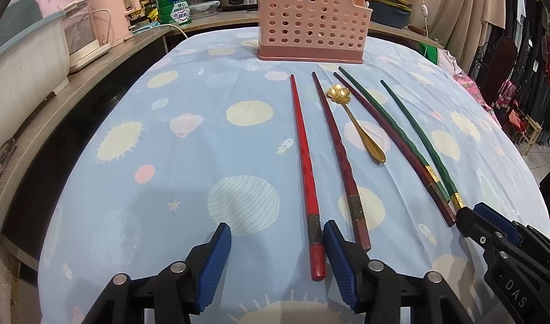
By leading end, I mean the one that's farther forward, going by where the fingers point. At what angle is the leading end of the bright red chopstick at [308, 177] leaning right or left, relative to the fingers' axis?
0°
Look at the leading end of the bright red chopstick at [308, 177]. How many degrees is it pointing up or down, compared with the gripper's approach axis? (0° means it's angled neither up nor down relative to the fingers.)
Up by 35°
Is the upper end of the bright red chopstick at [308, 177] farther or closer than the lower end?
Farther
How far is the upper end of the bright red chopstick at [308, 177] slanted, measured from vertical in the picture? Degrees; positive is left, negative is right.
8
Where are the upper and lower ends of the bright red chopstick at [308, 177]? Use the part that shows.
[291, 74] and [319, 281]
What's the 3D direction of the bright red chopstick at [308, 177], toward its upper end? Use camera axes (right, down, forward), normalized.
(-0.01, -0.74, 0.68)
